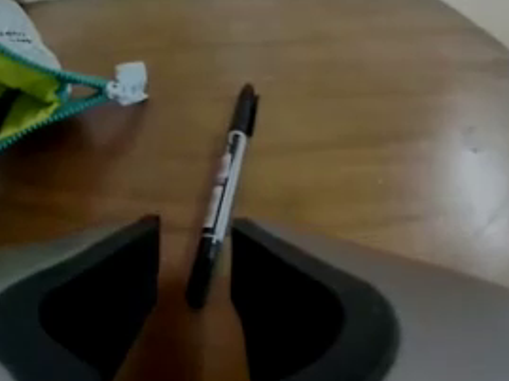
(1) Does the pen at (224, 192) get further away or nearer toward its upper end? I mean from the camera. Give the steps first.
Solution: Ends: upper (251, 84); lower (190, 306)
Axis, lower to upper (right, down, forward): [0.16, -0.85, 0.51]
Result: Further away.
